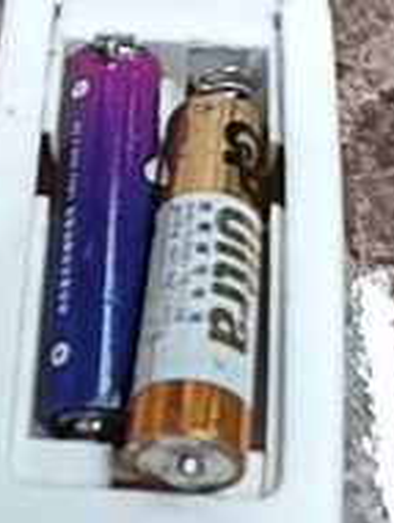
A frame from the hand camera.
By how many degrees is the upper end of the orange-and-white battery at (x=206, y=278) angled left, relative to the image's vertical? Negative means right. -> -5
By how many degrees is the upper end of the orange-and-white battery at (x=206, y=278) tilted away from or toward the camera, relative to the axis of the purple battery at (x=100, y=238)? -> Away from the camera by 6 degrees.
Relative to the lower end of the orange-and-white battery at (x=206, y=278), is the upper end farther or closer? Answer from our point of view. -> Farther.
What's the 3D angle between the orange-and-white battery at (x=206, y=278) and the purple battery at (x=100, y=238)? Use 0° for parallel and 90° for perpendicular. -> 7 degrees.
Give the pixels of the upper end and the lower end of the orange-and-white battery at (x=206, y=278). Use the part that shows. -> (x=224, y=65) and (x=185, y=491)
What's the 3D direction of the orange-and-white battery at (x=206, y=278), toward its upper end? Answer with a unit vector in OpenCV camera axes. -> x=0.08, y=-0.81, z=0.58
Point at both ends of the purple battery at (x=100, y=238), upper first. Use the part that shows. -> (x=119, y=39) and (x=81, y=437)
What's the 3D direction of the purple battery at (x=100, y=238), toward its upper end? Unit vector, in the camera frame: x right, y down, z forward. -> x=0.05, y=-0.87, z=0.49
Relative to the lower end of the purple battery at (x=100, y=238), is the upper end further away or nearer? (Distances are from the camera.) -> Further away.
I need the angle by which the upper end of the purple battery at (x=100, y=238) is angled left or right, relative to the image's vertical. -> Right by 6 degrees.
